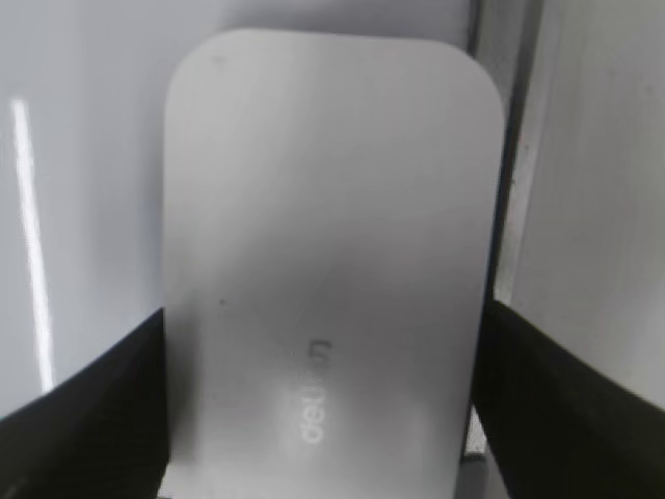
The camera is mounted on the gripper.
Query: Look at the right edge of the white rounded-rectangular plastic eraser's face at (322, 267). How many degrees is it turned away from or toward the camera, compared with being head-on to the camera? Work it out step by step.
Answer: Normal (right, down, forward): (0.00, 0.22, -0.98)
Result: 1° toward the camera.
